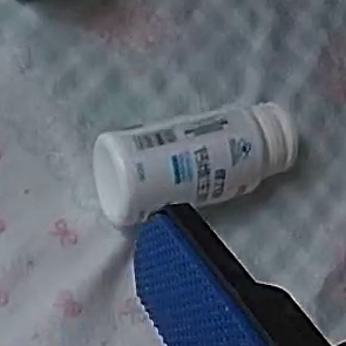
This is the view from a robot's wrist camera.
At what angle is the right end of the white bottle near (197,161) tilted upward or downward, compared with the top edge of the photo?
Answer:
13° upward
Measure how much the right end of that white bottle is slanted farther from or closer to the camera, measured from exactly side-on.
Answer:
26° farther from the camera
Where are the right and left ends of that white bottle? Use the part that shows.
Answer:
(297,136) and (94,182)
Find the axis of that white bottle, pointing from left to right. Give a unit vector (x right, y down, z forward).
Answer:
(0.90, -0.17, 0.40)
